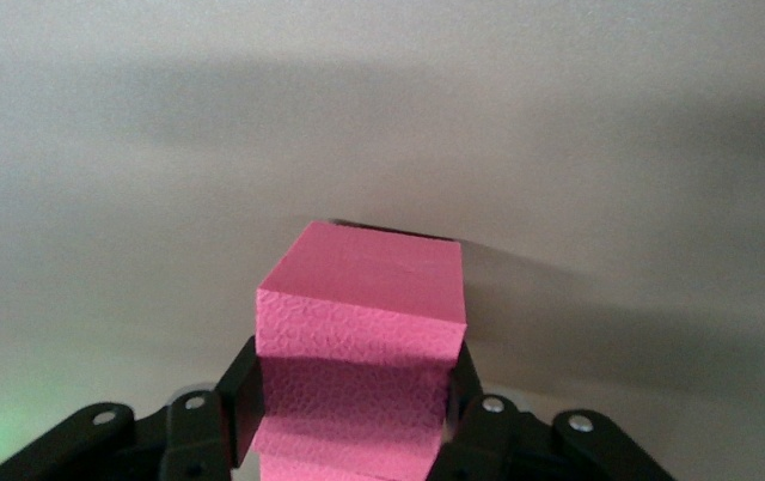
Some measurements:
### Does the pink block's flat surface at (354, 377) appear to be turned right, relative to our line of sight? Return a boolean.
False

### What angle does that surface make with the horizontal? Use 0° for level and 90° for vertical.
6°

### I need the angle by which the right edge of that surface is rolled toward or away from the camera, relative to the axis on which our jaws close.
5° toward

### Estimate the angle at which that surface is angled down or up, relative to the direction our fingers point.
14° down

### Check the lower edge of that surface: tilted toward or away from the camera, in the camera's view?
Away

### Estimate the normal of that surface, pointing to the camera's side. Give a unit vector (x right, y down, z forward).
(-0.10, 0.41, -0.91)

